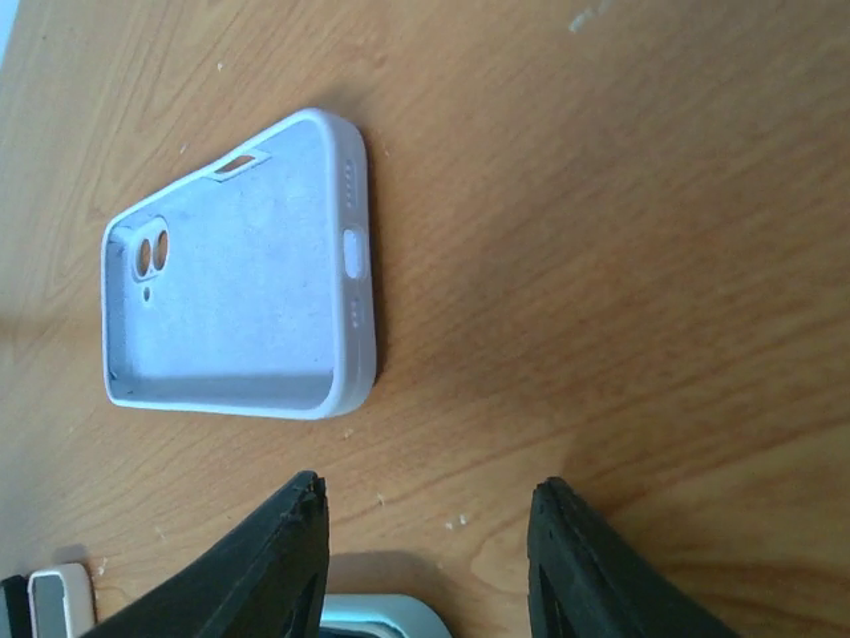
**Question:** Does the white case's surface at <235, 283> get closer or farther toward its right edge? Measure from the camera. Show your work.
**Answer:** Normal (right, down, forward): (-0.65, 0.02, -0.76)
Result: closer

